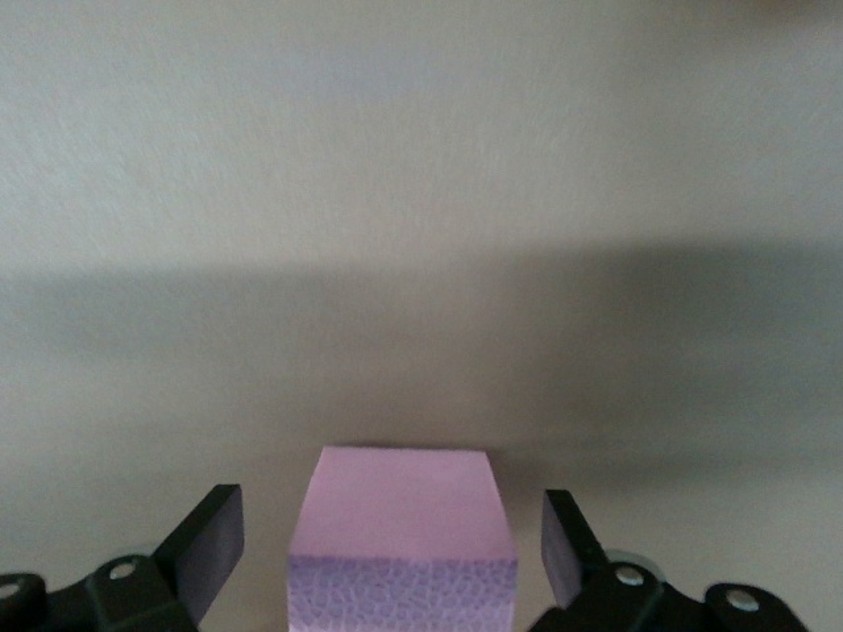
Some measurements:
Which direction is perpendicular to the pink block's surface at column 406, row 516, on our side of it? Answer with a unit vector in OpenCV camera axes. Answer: x=0.05, y=-0.98, z=-0.21
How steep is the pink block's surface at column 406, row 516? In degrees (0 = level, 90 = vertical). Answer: 89°
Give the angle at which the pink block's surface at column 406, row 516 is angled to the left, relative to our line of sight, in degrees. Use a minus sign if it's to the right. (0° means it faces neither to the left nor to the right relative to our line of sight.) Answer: -4
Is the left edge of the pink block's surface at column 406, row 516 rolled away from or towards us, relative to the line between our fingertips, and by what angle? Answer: Towards by 4°
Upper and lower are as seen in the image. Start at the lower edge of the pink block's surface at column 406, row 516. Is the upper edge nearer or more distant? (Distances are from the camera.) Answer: More distant
